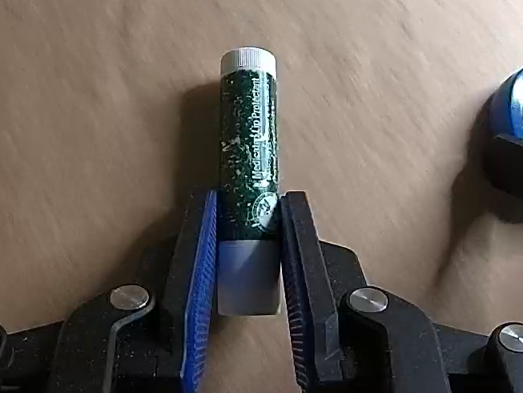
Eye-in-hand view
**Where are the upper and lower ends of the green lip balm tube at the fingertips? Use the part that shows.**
column 245, row 46 and column 250, row 316

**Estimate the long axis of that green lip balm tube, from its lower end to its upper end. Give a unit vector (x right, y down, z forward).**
[-0.03, -0.95, 0.32]

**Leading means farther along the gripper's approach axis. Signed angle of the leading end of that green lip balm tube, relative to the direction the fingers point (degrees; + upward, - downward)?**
42

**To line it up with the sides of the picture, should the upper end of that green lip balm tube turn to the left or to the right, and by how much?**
Turn it 1° to the right

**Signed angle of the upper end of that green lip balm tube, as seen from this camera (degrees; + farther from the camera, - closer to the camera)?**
22

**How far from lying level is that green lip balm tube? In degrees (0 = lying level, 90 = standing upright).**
8°

